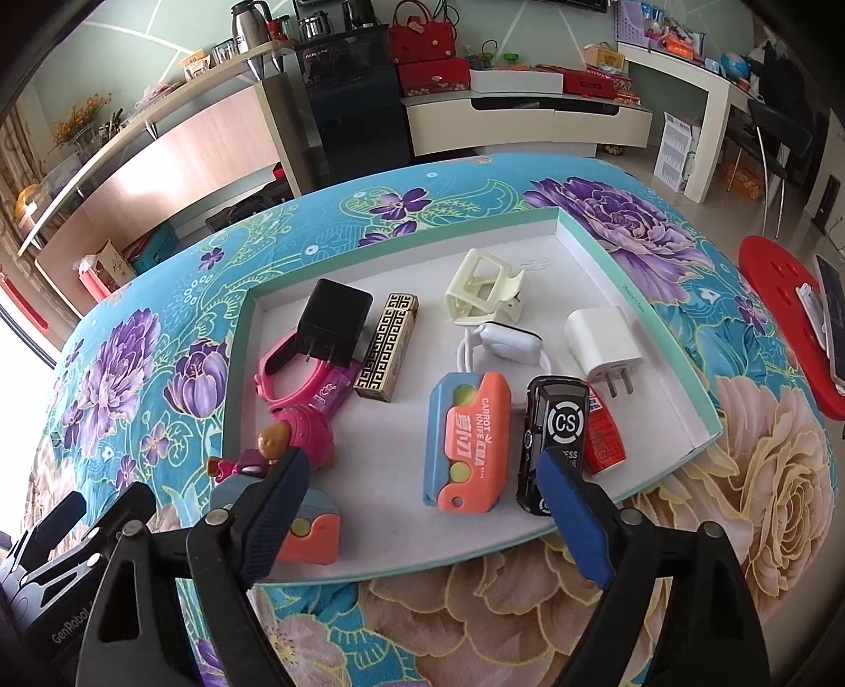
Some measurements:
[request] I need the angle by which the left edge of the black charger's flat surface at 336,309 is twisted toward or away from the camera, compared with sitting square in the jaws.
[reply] 22 degrees toward the camera
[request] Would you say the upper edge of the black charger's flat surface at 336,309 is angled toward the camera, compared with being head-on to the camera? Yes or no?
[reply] no
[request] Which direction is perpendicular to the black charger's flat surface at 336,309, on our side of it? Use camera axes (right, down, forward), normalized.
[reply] (0.38, -0.67, -0.64)
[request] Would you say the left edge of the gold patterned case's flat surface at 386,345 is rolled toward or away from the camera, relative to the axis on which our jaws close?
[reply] away from the camera
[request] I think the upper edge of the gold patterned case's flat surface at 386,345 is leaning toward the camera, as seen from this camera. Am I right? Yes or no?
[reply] no
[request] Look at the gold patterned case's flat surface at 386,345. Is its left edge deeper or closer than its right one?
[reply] deeper
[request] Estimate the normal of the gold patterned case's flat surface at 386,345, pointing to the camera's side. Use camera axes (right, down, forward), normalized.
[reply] (-0.15, -0.59, -0.80)
